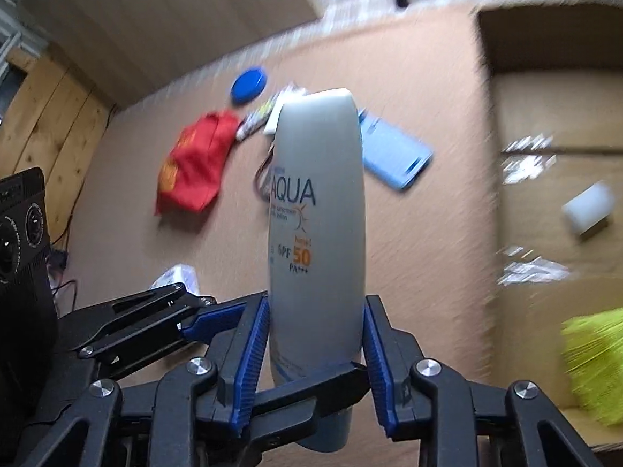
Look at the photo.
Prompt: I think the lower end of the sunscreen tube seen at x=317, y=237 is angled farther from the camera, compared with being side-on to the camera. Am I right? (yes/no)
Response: yes

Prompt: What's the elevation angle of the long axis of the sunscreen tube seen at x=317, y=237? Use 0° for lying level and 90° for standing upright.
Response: 23°

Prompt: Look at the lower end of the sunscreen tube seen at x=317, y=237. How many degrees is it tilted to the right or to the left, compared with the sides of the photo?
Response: left by 1°

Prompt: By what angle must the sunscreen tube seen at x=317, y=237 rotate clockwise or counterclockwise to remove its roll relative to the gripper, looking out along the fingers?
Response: turn it CCW by 1°

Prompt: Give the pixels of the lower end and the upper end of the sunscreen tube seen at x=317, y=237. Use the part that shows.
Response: x=314, y=386 and x=319, y=88

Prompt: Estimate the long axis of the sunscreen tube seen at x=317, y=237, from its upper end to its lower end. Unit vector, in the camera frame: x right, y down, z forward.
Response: (-0.02, 0.99, 0.11)

